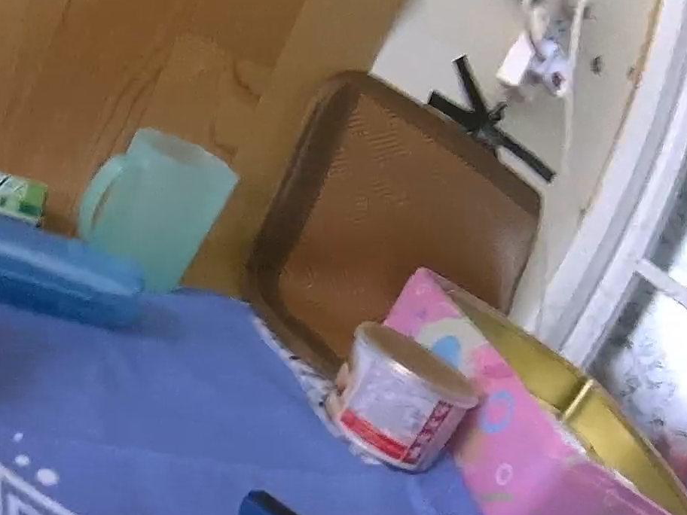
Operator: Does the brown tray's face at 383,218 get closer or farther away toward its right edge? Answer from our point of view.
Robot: Farther away
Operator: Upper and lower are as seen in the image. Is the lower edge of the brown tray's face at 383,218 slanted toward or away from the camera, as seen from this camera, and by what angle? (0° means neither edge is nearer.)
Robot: Away from the camera by 17 deg
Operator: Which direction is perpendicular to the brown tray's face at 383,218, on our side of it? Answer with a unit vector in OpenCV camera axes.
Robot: [0.51, 0.30, -0.81]
